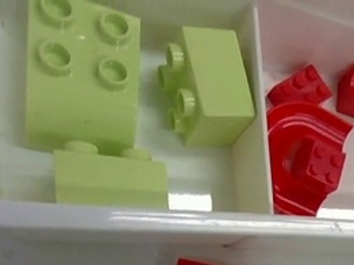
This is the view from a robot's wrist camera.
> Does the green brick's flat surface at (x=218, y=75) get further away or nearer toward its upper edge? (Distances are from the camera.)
Further away.
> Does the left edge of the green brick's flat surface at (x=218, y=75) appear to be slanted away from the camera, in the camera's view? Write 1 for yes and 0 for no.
0
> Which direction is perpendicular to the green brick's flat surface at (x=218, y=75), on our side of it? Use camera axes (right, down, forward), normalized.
(0.15, -0.36, -0.92)
